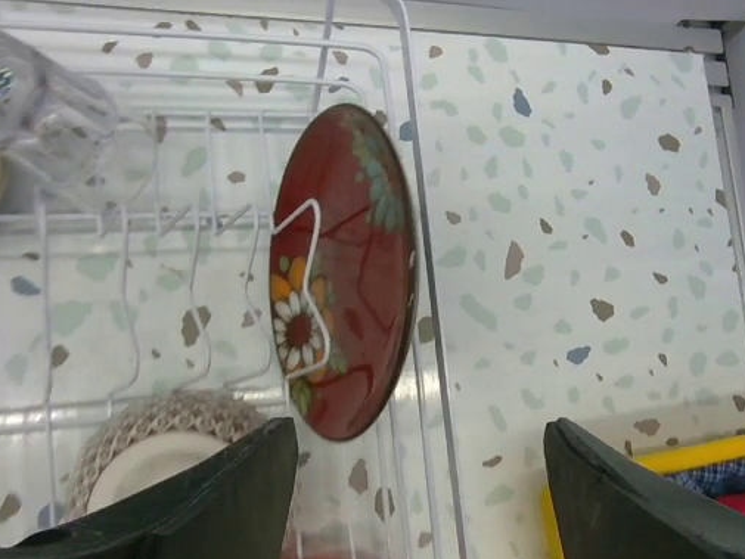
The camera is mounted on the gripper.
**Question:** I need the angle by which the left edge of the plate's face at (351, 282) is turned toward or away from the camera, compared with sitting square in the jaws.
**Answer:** Away by 56°.

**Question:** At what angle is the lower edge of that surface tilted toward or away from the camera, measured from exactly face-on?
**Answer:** Toward by 4°.

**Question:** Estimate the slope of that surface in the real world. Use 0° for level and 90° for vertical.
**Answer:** 72°.

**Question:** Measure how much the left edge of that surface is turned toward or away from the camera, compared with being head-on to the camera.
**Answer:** Away by 63°.

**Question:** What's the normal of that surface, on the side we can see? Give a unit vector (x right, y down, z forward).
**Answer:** x=-0.87, y=-0.03, z=-0.48

